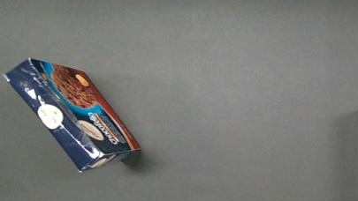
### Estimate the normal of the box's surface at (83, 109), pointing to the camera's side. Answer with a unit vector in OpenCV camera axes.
(0.78, -0.58, -0.24)

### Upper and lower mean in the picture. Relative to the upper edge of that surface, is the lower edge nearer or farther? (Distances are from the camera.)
nearer

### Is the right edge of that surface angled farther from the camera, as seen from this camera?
yes

